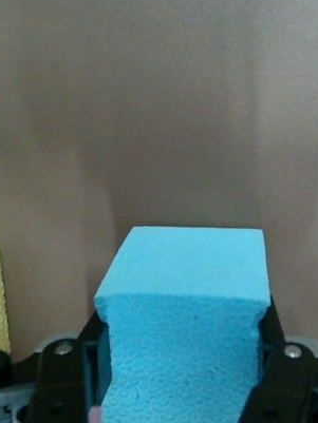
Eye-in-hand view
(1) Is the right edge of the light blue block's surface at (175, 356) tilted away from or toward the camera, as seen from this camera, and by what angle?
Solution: toward the camera by 5 degrees
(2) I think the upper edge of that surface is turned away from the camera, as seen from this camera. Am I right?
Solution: no
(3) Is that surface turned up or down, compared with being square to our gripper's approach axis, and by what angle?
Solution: down by 5 degrees
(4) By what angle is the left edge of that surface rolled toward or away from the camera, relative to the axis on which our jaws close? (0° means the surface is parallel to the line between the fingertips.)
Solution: toward the camera by 1 degree
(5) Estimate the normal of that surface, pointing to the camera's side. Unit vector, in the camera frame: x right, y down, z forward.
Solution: [-0.12, 0.26, -0.96]
